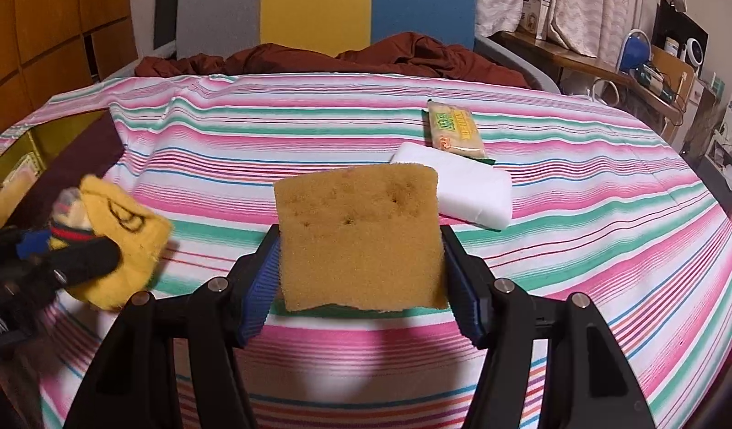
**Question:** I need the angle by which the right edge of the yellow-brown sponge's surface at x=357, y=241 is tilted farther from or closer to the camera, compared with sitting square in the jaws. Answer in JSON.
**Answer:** {"direction": "closer", "degrees": 7}

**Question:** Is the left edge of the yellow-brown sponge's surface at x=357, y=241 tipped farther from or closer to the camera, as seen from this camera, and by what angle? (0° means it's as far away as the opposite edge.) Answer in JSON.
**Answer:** {"direction": "farther", "degrees": 7}

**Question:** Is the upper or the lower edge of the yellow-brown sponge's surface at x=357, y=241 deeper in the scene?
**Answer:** upper

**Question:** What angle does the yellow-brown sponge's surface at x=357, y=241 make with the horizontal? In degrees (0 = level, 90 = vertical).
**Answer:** 26°

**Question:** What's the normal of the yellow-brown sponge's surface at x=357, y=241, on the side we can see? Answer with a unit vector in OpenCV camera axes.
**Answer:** [-0.10, -0.33, -0.94]

